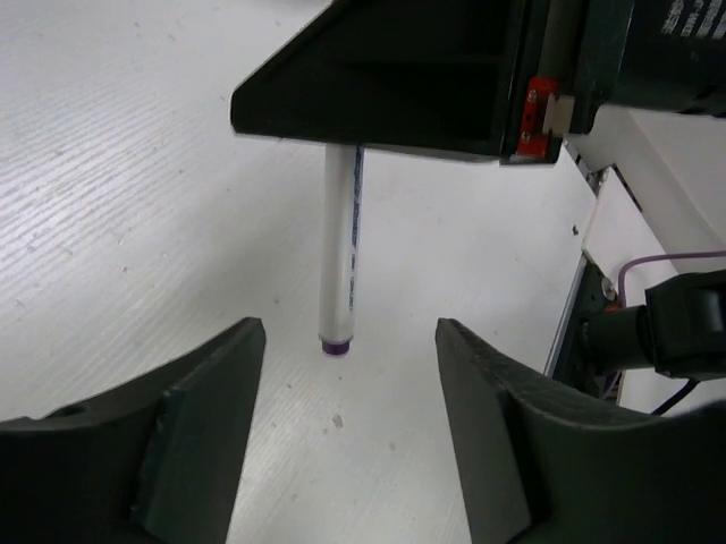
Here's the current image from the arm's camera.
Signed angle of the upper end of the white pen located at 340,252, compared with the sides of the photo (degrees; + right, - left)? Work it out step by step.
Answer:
Ends: upper 345,145; lower 334,356
Result: 3
